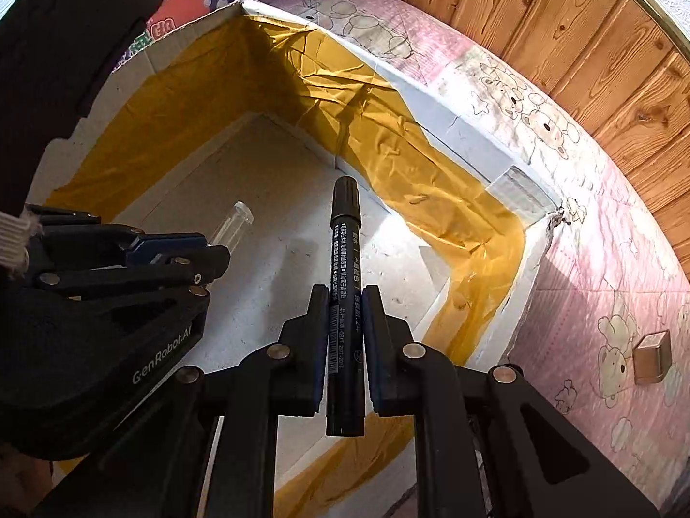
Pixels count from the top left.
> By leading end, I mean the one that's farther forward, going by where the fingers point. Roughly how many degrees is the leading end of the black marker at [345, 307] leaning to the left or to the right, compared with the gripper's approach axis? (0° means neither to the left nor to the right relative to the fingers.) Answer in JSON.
{"direction": "none", "degrees": 0}
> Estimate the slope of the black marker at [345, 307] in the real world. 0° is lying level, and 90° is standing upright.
22°
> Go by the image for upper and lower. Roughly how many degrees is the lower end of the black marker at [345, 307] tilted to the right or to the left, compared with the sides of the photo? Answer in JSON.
{"direction": "none", "degrees": 0}
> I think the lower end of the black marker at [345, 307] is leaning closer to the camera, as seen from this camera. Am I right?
yes
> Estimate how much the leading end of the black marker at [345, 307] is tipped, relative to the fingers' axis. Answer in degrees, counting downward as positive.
-32
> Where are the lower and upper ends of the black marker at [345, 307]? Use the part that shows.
[346, 436] and [345, 176]
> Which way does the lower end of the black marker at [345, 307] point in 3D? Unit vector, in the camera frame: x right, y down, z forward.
x=0.00, y=0.82, z=-0.58
